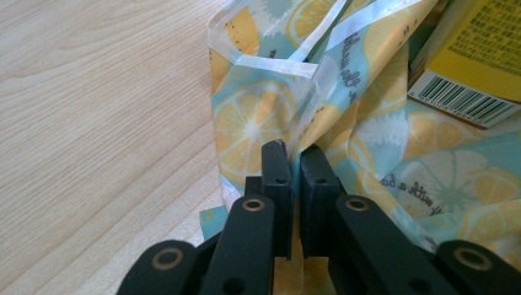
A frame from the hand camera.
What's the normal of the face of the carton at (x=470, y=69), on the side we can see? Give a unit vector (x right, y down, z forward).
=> x=-0.53, y=0.80, z=-0.29
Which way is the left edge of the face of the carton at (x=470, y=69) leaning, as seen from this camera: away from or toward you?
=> away from me
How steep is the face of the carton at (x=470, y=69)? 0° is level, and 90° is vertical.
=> 90 degrees
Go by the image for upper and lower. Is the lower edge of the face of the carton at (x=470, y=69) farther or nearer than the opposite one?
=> farther
